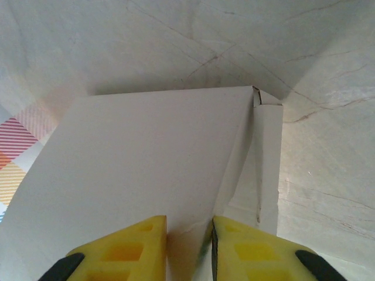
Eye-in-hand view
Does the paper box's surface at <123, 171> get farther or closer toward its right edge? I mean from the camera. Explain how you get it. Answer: Normal (right, down, forward): [-0.50, -0.46, -0.73]
Result: Closer
